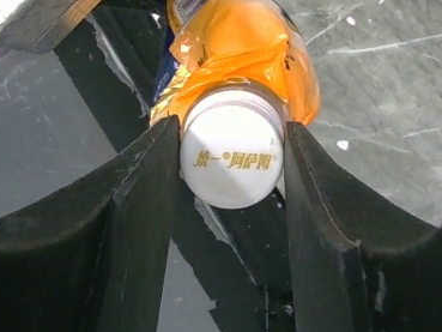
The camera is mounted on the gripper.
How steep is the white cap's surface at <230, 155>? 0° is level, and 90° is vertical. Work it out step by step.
Normal (right, down, forward): x=-0.06, y=0.28, z=-0.96
Up: x=-0.30, y=0.31, z=-0.90
Result: 15 degrees
